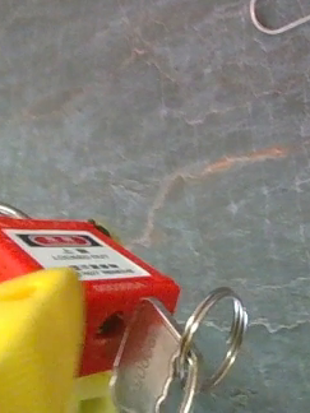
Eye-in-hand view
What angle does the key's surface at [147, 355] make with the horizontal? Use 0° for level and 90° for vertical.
9 degrees

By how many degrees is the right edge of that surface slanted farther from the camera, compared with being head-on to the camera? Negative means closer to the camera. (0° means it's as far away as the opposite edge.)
-50

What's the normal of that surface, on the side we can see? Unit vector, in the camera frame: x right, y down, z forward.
[-0.76, -0.14, -0.63]

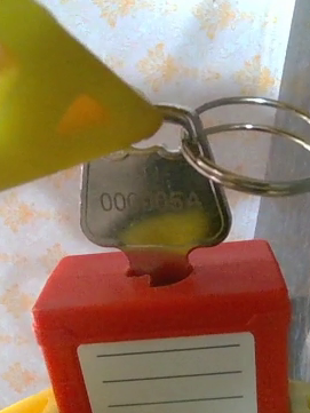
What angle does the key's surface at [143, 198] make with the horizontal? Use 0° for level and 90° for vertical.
84 degrees

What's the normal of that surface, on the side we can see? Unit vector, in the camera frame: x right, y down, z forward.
[-0.12, 0.08, -0.99]

